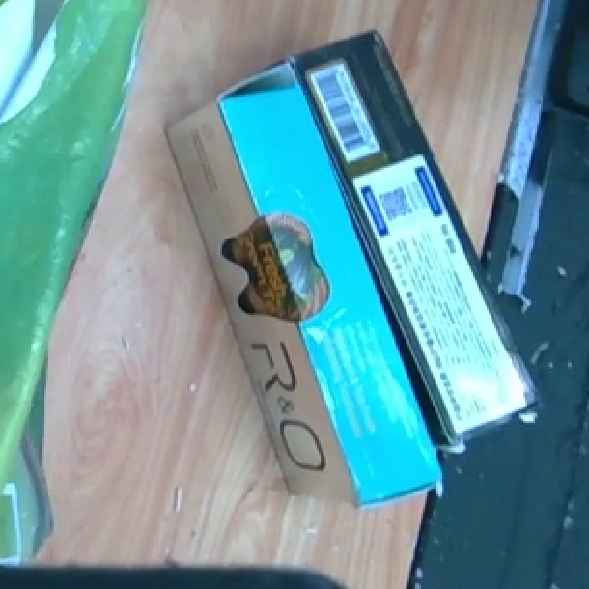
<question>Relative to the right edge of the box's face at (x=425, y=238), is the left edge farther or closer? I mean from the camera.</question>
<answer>Closer</answer>
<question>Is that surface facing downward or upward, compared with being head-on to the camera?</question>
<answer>Up</answer>
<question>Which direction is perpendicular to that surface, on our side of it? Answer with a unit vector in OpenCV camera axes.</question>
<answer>x=0.64, y=-0.13, z=-0.75</answer>
